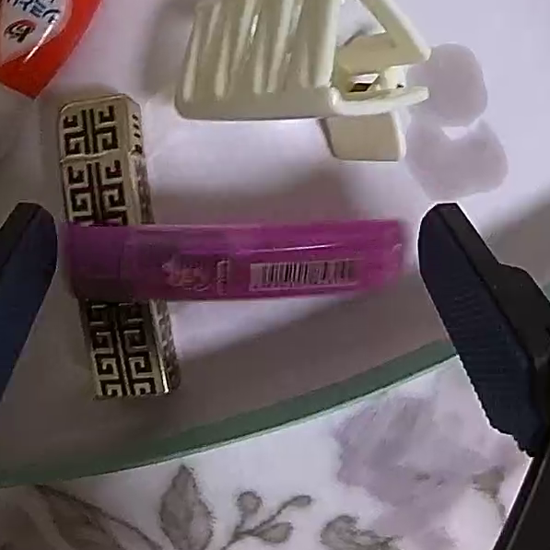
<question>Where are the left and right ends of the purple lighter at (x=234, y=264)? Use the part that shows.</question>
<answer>(x=63, y=266) and (x=405, y=251)</answer>
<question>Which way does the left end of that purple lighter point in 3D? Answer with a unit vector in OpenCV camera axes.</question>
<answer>x=-1.00, y=0.06, z=0.04</answer>
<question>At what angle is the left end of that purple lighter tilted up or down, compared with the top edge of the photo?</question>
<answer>Down by 2°</answer>
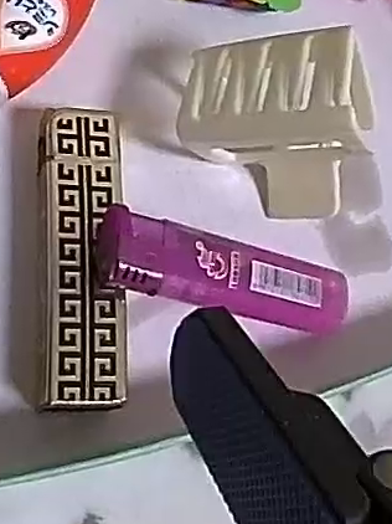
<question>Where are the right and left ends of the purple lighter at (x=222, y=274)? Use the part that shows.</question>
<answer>(x=346, y=309) and (x=96, y=238)</answer>
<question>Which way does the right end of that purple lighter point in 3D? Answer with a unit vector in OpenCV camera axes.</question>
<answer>x=0.83, y=0.24, z=0.51</answer>
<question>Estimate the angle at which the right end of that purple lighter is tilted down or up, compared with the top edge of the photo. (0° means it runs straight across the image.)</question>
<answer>Down by 16°</answer>
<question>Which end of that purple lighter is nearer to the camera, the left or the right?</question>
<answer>Left</answer>
